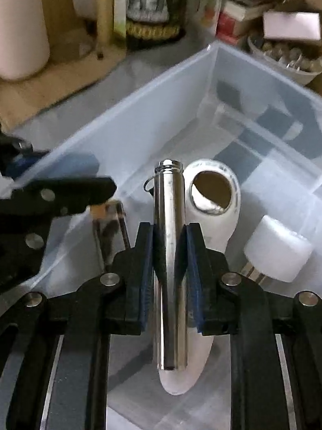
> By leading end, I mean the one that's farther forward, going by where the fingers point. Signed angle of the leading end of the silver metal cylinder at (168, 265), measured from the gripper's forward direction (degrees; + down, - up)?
-56
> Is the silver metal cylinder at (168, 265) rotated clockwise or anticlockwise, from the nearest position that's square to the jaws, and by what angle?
anticlockwise by 1°
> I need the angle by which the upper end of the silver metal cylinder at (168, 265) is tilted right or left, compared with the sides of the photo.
left by 1°
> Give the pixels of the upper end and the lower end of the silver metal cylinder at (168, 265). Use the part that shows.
(166, 159) and (171, 369)
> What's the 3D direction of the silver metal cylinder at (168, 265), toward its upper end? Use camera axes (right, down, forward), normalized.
[-0.01, -0.99, 0.16]
